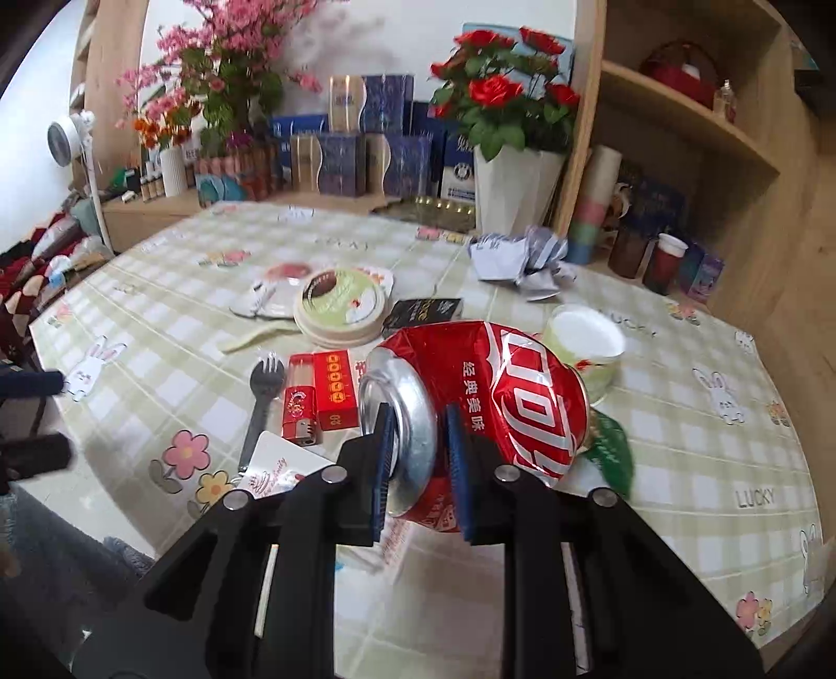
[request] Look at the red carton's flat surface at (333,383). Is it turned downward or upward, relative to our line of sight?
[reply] Up
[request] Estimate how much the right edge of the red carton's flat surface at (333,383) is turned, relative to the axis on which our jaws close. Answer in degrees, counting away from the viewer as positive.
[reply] 3
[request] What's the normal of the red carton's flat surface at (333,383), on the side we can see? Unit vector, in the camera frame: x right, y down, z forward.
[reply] [0.06, -0.75, -0.66]
